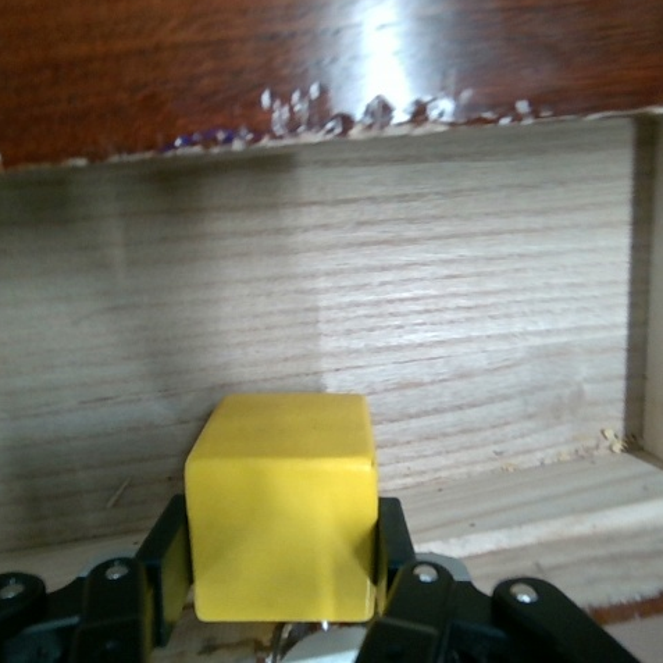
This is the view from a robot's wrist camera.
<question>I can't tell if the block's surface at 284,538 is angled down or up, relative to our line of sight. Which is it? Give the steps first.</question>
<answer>Normal (right, down, forward): (0.01, 0.16, -0.99)
Result: down</answer>
